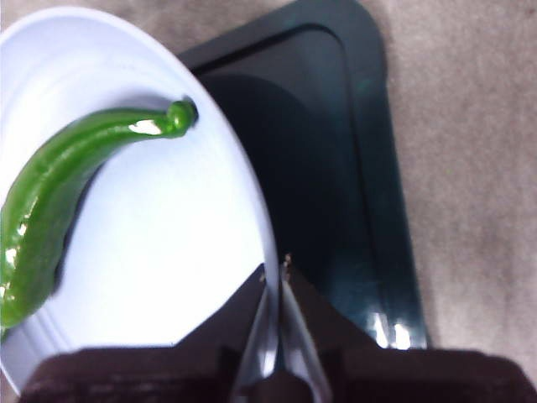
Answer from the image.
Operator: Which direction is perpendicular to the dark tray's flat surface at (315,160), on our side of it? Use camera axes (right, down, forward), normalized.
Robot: (-0.51, 0.06, -0.86)
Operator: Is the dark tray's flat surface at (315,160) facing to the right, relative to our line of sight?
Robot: no
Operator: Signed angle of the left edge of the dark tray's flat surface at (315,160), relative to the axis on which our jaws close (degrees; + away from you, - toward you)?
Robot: 30
